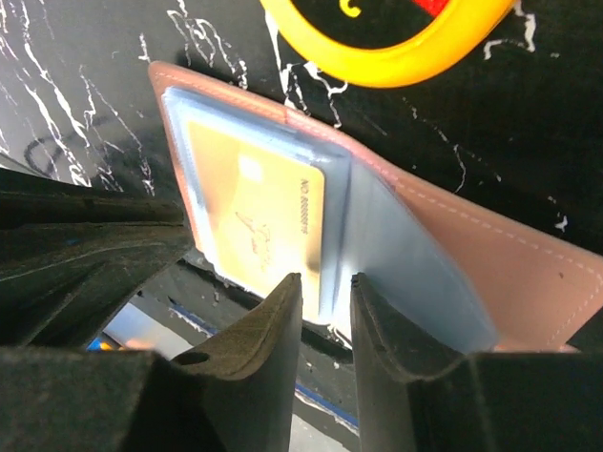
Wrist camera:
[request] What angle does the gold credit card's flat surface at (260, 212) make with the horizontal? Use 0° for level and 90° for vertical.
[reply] 4°
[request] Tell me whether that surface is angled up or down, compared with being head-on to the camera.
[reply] down
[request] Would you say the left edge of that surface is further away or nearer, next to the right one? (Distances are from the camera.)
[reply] further away
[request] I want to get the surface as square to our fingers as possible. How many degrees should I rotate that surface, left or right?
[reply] turn it right by 30°
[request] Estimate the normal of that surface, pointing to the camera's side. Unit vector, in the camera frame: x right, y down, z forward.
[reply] x=-0.53, y=0.62, z=-0.58
